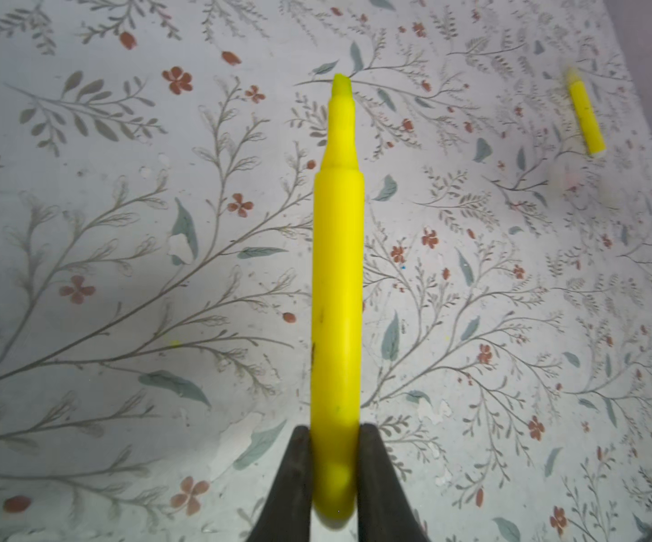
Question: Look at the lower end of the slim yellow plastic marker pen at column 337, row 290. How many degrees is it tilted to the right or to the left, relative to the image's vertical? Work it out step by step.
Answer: Ends: lower column 331, row 526; upper column 341, row 74
Result: 1 degree to the left

